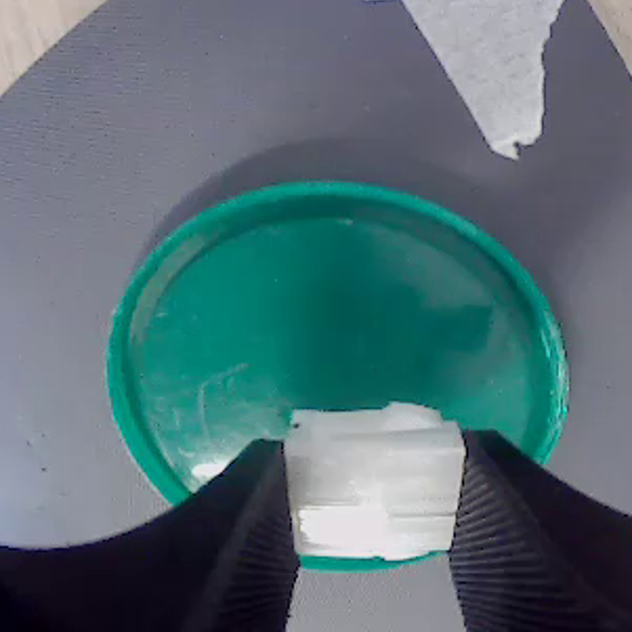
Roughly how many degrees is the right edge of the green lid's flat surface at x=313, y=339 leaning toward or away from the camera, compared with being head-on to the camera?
toward the camera by 1 degree
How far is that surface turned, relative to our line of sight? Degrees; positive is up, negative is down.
-19
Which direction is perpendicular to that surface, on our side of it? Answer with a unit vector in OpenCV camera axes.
(-0.01, 0.28, -0.96)
